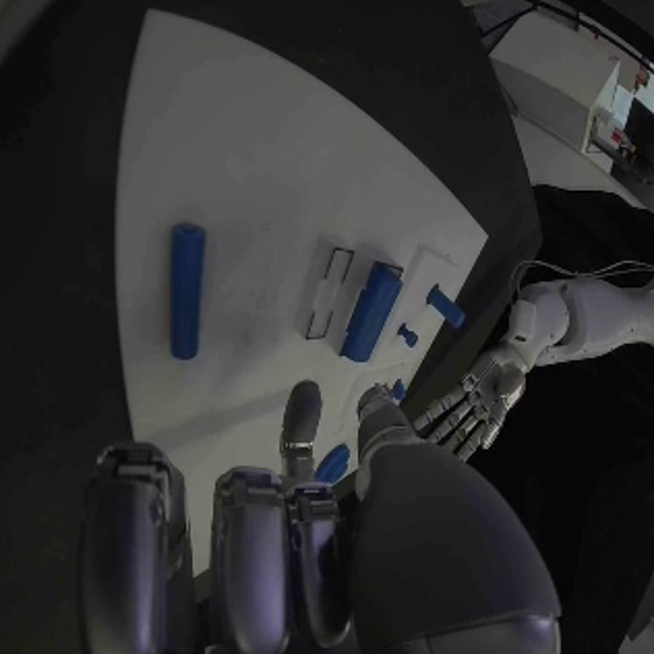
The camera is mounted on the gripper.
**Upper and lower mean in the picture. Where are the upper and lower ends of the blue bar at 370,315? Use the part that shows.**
389,268 and 352,361

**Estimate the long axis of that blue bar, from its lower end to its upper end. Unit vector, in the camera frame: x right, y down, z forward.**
x=0.34, y=-0.84, z=-0.42

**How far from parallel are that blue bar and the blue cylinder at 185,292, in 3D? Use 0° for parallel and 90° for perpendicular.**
2 degrees

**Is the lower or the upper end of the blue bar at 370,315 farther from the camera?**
lower

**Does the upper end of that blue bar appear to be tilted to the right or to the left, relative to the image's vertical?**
right

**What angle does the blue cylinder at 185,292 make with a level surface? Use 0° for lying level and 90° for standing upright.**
1 degree

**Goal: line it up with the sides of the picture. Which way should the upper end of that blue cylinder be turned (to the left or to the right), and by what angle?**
turn it 3 degrees left

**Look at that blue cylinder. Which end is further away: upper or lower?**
lower

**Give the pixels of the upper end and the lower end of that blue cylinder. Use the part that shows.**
190,224 and 184,359

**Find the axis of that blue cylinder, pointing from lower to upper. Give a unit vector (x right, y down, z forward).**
x=0.31, y=-0.85, z=-0.42

